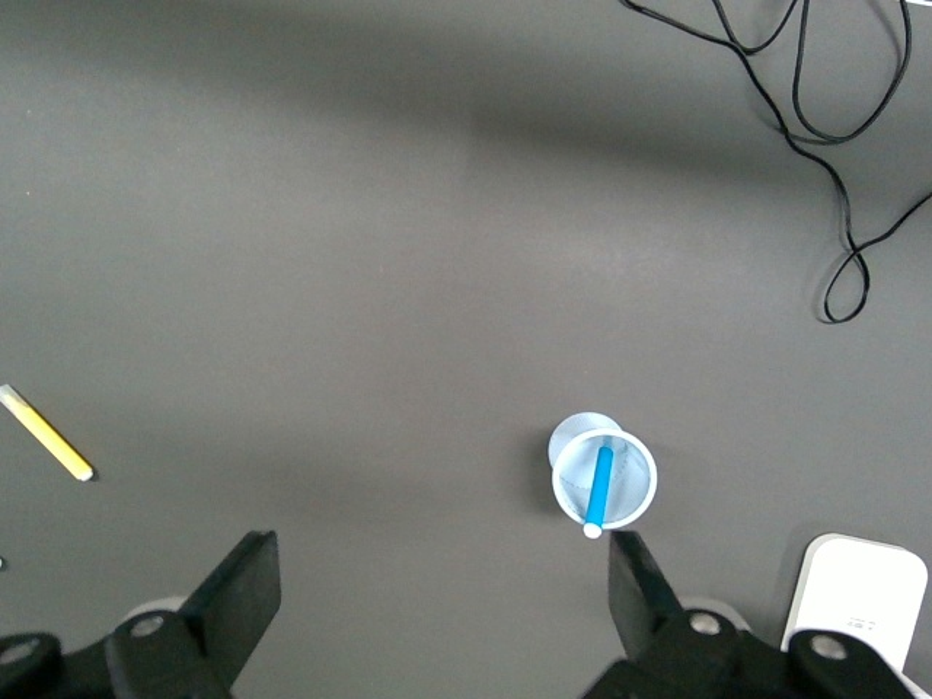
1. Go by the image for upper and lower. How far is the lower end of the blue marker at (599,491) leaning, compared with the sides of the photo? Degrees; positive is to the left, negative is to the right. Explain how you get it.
Ends: lower (591,538); upper (607,446)
Result: 10
